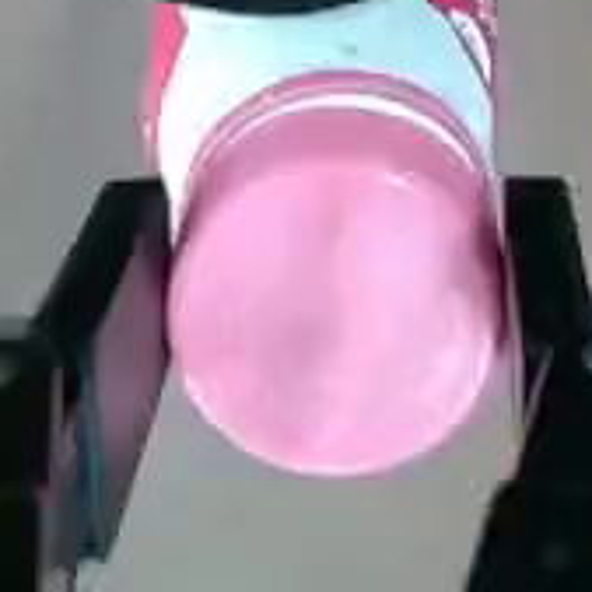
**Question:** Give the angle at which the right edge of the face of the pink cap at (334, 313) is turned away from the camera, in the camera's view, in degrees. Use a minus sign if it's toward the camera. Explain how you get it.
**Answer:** Normal (right, down, forward): (-0.04, 0.37, -0.93)
Result: -1

